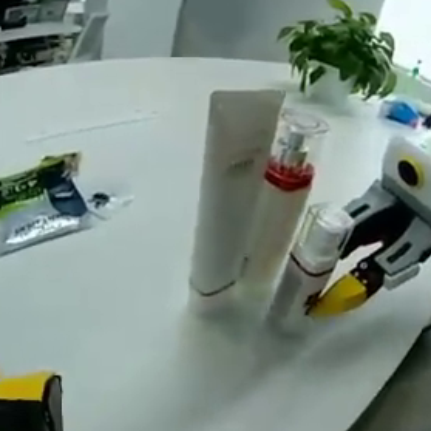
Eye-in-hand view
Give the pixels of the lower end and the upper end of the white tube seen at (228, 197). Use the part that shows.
(210, 311) and (249, 84)
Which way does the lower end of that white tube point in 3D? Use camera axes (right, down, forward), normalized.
[-0.12, 0.81, 0.58]
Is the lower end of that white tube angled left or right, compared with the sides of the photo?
Left.
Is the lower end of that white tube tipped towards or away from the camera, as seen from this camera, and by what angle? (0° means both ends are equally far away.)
Away from the camera by 37°.
